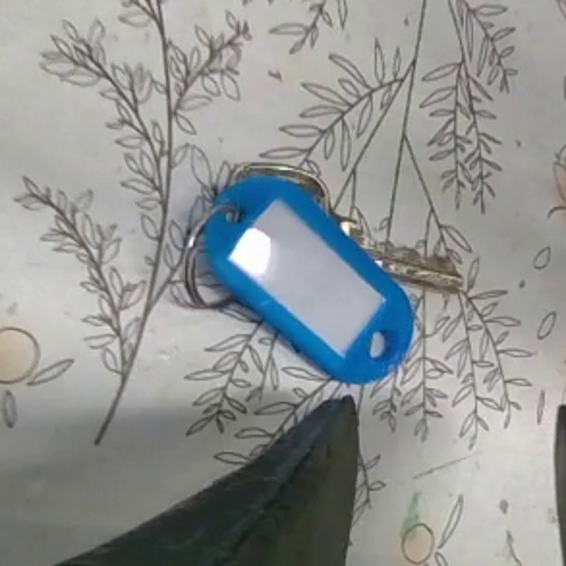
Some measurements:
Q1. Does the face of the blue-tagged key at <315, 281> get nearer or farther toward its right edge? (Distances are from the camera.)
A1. Farther

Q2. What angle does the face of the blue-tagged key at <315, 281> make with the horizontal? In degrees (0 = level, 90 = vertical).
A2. 1°

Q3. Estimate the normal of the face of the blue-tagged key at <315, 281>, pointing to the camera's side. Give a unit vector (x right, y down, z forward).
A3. (0.40, 0.00, -0.92)

